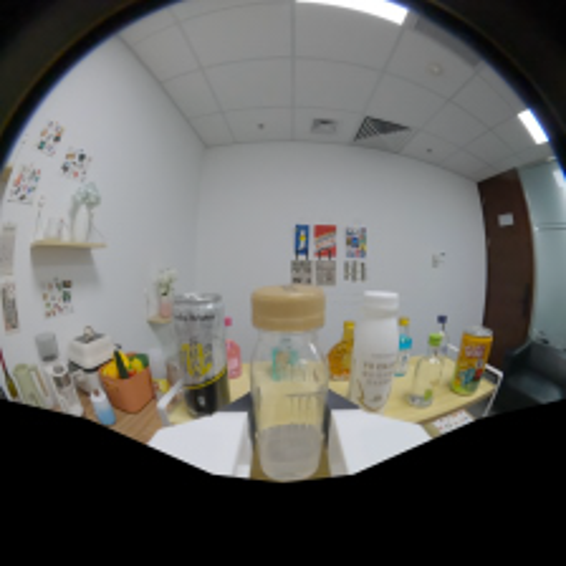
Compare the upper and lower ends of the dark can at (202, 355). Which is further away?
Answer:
the lower end
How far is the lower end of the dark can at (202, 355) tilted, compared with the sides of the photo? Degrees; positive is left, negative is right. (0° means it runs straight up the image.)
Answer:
-7
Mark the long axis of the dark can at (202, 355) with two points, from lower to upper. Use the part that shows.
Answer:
(211, 414) and (197, 294)
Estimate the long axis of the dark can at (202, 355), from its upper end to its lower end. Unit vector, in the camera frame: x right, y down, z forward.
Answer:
[0.00, 1.00, 0.08]
